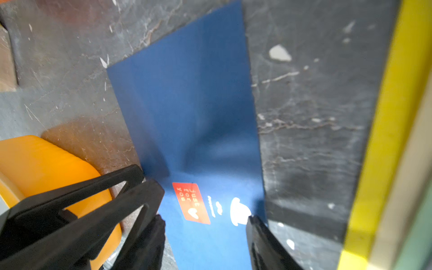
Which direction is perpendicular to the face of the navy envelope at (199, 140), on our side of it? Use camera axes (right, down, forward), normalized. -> (-0.42, 0.36, -0.84)
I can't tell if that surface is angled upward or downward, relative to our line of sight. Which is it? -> down
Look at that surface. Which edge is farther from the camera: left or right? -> left
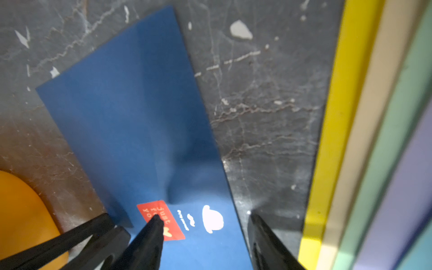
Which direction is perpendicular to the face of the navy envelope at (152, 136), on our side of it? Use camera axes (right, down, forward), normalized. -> (-0.21, 0.39, -0.90)
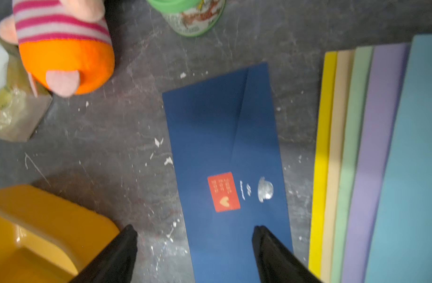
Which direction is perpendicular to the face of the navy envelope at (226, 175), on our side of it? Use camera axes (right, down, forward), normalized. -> (-0.17, 0.11, -0.98)
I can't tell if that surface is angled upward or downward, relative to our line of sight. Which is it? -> down
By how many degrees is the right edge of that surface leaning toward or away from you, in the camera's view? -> toward by 7 deg
